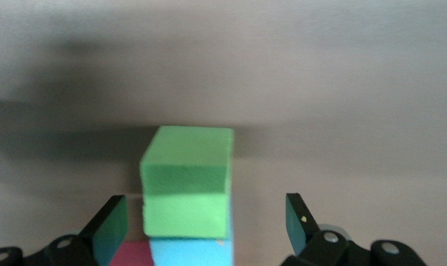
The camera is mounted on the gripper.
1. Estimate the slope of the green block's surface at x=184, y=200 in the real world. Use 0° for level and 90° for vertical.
4 deg
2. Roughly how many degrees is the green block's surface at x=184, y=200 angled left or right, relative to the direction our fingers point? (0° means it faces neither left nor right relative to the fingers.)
2 deg left
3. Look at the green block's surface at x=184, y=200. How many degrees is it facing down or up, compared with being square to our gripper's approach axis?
8 deg down
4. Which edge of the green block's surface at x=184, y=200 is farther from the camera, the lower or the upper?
lower
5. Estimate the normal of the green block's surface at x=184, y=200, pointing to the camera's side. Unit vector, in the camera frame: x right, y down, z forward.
x=-0.03, y=0.37, z=-0.93
